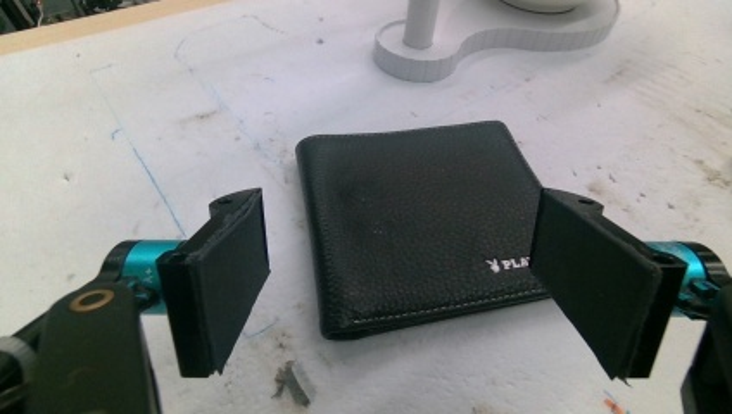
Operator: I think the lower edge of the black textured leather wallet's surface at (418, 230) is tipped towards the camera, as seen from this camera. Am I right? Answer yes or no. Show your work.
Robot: Normal (right, down, forward): [0.06, -0.59, -0.81]
Result: Yes.
